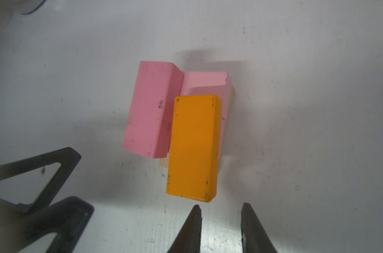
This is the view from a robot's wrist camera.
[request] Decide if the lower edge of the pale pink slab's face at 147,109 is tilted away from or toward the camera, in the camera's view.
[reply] toward
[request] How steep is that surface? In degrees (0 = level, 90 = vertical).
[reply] 1°
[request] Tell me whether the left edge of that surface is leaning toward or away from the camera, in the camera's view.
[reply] away
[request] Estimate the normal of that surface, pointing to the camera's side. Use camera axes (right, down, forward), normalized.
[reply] [-0.40, -0.12, -0.91]
